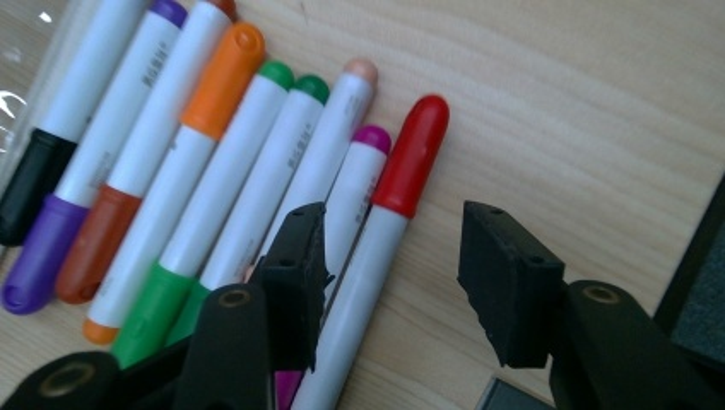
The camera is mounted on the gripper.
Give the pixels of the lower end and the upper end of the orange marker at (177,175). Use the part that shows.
(95,342) and (251,25)

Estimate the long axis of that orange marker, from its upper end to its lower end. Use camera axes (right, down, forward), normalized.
x=-0.41, y=0.91, z=-0.07

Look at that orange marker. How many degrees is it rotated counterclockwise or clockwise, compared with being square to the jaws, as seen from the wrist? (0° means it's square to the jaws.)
26 deg CW

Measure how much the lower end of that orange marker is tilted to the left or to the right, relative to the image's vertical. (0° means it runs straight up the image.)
26 deg left

